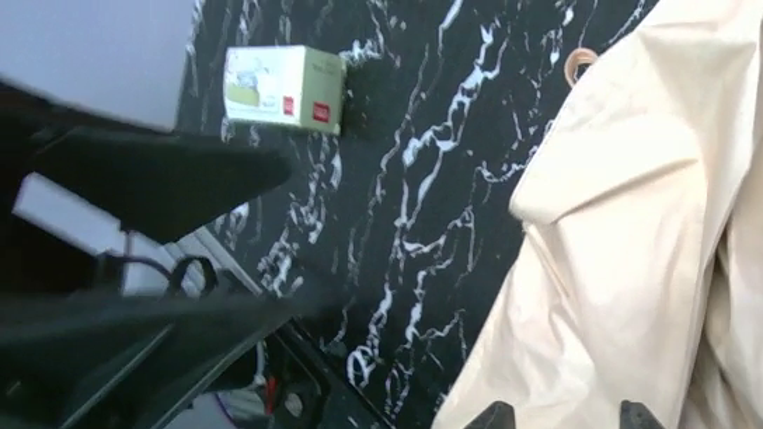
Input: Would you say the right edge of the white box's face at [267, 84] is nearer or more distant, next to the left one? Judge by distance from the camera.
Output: nearer
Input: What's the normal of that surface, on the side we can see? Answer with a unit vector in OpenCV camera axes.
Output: [-0.80, -0.07, -0.60]
